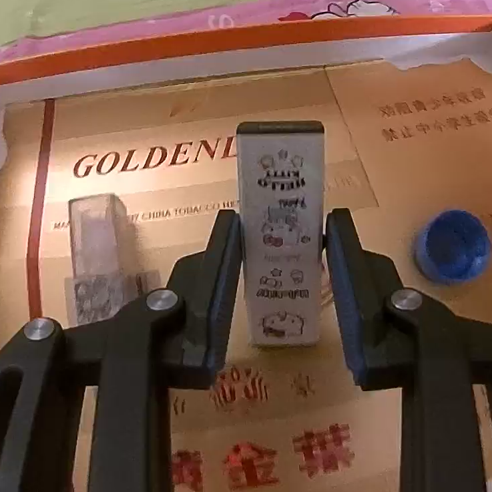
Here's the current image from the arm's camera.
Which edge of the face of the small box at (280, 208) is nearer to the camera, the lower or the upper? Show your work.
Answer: Normal (right, down, forward): [-0.07, 0.47, -0.88]
Result: the upper edge
